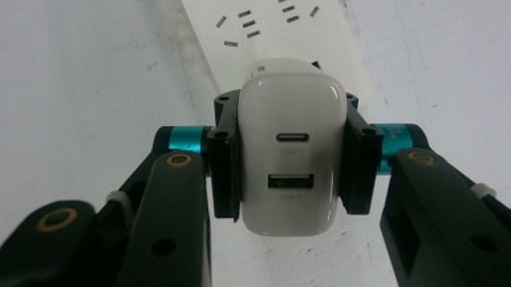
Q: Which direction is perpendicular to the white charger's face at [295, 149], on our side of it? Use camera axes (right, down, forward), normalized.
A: x=-0.04, y=0.31, z=-0.95
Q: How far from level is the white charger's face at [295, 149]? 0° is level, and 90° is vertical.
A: 19°.
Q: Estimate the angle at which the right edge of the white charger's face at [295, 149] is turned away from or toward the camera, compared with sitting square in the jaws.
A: 2° toward the camera.
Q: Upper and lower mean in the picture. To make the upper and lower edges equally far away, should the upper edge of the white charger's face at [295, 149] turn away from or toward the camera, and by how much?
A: Turn it 19° away from the camera.
